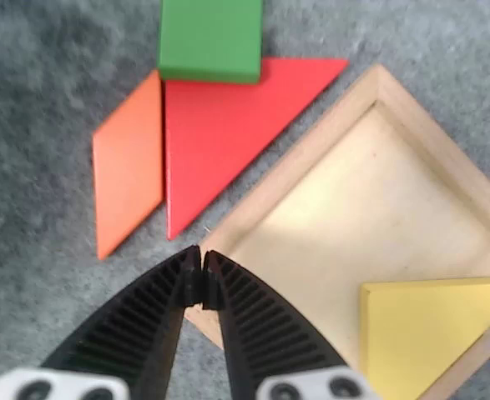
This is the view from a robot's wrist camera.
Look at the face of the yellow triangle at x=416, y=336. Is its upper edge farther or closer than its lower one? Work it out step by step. Normal (right, down, forward): x=0.08, y=0.14, z=-0.99
Result: closer
